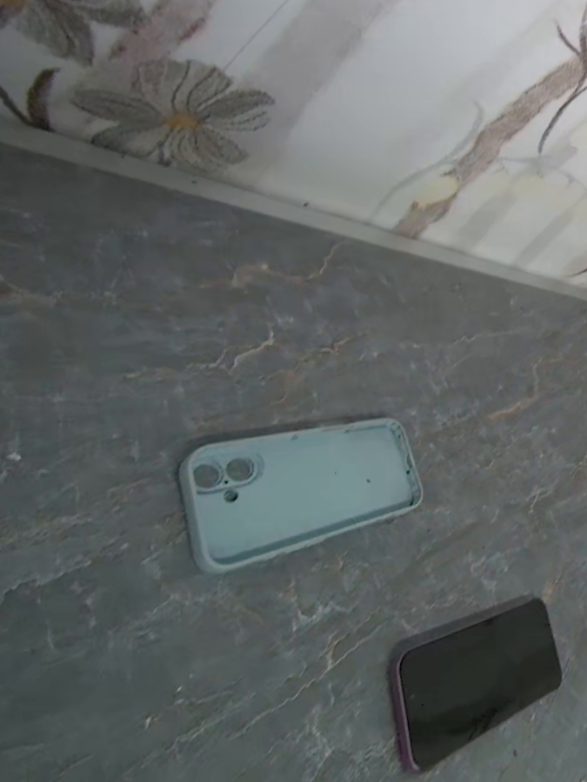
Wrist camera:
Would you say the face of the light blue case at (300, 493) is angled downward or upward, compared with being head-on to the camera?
Upward.

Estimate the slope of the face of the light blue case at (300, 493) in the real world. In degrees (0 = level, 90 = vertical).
2°.

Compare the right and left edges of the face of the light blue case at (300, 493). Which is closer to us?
The left edge.

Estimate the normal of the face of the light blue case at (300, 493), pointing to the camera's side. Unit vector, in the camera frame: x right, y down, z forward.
[0.50, -0.41, -0.76]

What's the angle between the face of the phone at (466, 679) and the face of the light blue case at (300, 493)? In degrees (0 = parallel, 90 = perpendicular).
1°.

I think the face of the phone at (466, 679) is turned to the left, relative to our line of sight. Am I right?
No.

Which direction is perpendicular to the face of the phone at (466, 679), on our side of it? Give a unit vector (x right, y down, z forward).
[0.50, -0.42, -0.76]

